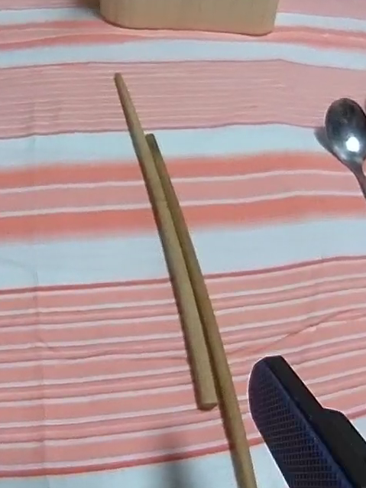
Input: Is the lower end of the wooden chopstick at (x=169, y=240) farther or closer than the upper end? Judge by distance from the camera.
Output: Closer.
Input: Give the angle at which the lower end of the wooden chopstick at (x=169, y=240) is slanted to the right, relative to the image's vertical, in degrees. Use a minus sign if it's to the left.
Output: 15
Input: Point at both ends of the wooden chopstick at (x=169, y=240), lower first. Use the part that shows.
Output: (x=211, y=409) and (x=118, y=73)
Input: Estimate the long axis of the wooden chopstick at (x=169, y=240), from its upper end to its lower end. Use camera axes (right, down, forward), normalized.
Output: x=0.23, y=0.78, z=-0.59
